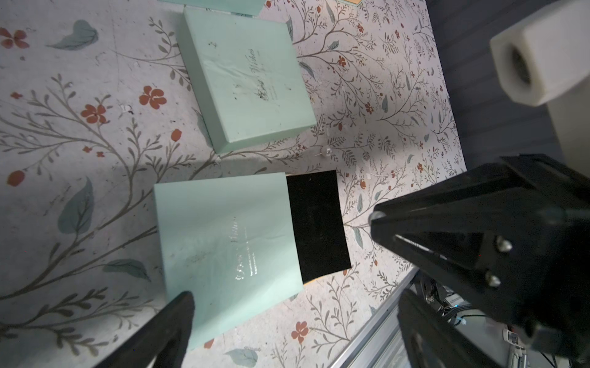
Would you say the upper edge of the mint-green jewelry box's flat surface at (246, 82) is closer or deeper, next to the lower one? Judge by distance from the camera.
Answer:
Deeper
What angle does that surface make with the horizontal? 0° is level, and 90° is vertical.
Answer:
1 degree
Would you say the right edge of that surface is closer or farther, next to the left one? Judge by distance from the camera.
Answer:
Farther
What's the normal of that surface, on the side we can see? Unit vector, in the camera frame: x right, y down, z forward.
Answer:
[0.57, -0.13, -0.81]
